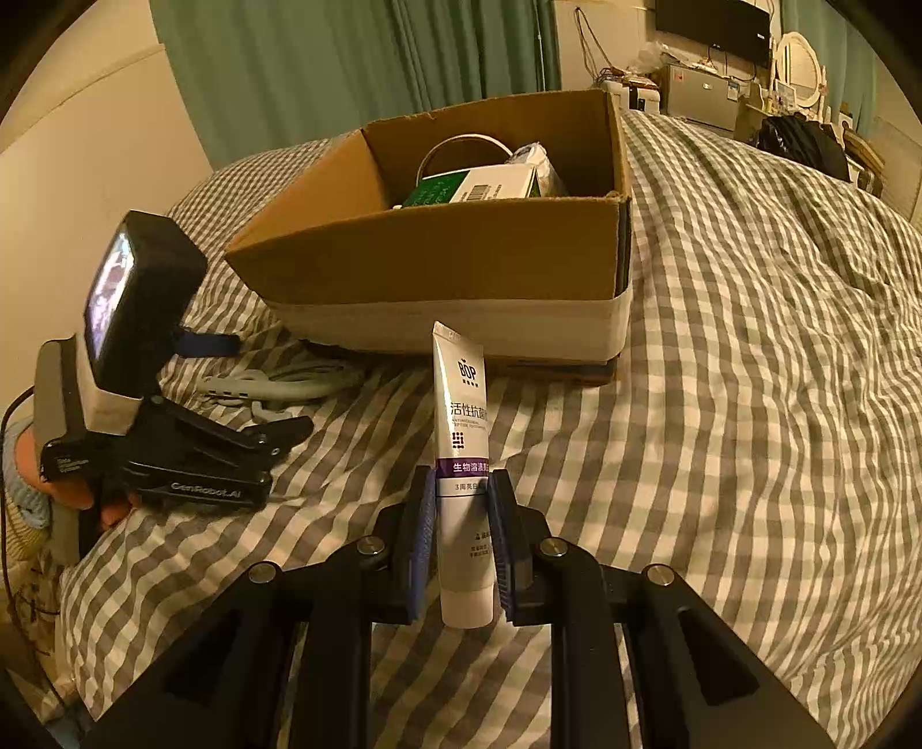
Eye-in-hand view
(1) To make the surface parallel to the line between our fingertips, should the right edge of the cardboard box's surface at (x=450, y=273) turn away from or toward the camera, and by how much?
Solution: Turn it 16 deg away from the camera.
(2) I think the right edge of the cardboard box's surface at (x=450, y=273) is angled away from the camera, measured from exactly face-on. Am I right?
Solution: No.
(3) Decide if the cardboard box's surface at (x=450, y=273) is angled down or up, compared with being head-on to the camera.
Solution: Down.
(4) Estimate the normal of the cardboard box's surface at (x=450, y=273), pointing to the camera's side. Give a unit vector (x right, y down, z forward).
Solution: [-0.28, 0.81, -0.52]
